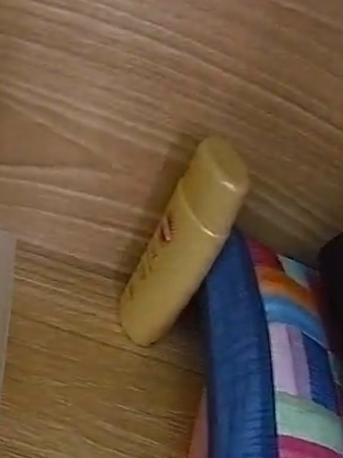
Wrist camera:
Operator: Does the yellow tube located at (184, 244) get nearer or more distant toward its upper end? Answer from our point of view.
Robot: Nearer
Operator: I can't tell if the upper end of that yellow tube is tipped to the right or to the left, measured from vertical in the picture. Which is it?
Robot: Right
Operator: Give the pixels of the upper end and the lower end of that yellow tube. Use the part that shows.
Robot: (231, 144) and (129, 340)
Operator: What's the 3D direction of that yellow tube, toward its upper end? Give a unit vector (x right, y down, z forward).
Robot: (0.43, -0.77, -0.47)
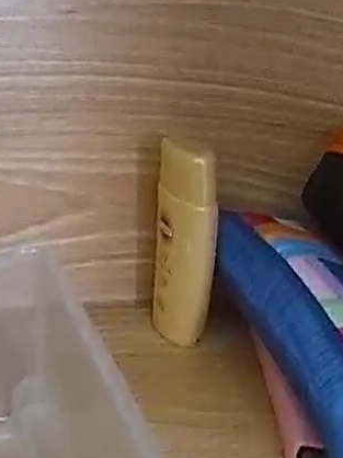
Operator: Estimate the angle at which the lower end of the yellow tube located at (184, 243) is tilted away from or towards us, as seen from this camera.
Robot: 22° away
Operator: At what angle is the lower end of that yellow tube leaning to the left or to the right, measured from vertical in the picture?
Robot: 5° left
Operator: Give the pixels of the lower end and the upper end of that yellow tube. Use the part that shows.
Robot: (172, 345) and (189, 141)
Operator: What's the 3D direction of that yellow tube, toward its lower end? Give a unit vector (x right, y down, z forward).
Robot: (-0.12, 0.93, 0.34)
